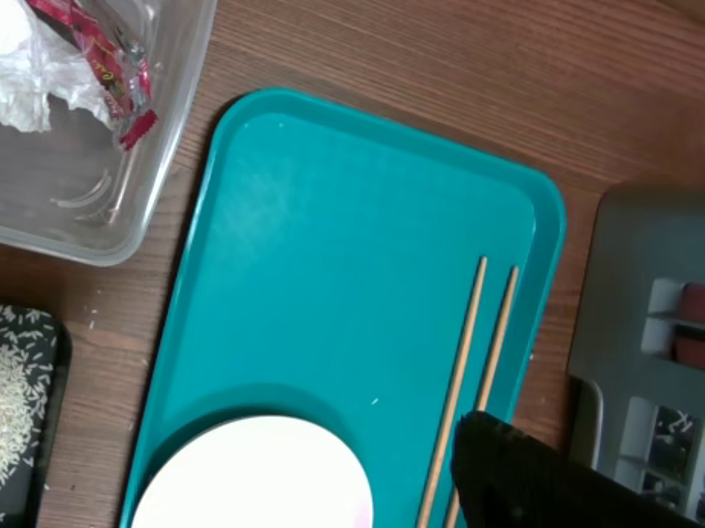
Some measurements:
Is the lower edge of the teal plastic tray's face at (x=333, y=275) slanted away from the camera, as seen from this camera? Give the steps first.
Normal (right, down, forward): x=0.47, y=0.12, z=-0.88
Result: yep
